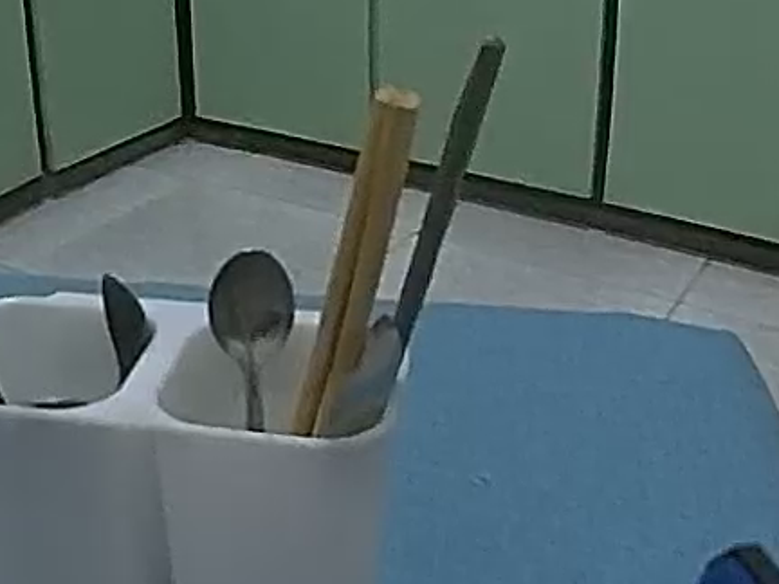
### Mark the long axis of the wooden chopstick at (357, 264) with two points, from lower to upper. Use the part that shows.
(308, 438) and (404, 90)

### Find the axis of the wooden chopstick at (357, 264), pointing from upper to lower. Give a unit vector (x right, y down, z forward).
(-0.23, 0.74, 0.63)

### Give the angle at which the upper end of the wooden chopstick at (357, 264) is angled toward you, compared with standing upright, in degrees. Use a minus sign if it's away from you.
14

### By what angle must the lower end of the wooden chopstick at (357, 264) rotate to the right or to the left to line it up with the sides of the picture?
Turn it right by 15°

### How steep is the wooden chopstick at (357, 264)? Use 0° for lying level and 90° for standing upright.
72°

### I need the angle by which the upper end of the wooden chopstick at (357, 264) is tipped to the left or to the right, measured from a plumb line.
Right by 12°

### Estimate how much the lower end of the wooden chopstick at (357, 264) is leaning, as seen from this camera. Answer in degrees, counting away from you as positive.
39

